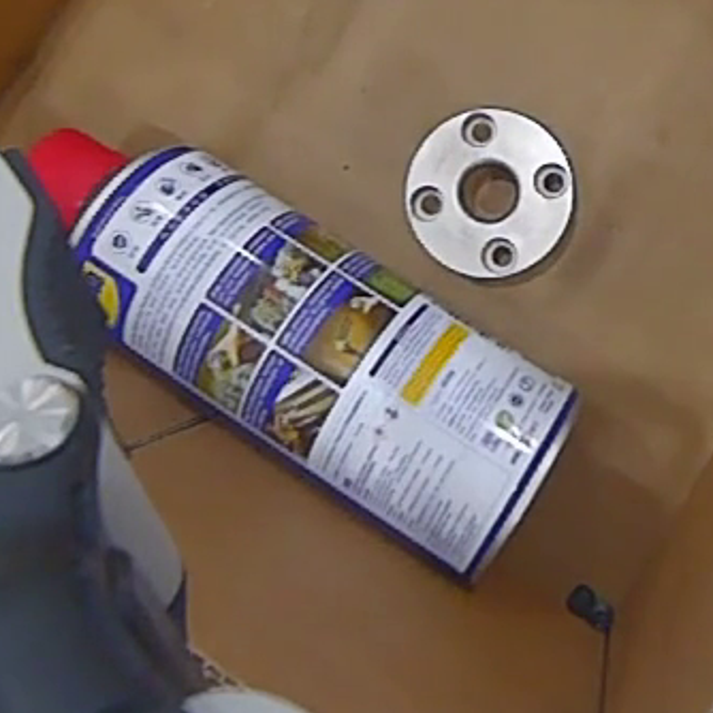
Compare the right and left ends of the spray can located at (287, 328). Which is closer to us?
the right end

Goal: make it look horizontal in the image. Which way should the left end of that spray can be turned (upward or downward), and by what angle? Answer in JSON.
{"turn": "down", "degrees": 36}

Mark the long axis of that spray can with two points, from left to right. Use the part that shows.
(34, 142) and (531, 502)

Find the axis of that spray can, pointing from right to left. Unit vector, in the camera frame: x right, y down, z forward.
(-0.80, -0.58, 0.19)

